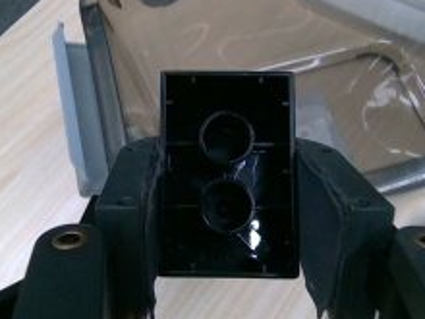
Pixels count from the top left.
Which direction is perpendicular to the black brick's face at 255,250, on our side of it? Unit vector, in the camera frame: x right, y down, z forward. x=0.04, y=-0.13, z=-0.99
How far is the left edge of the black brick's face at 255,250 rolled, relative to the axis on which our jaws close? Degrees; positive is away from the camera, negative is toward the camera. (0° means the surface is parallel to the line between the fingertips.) 1
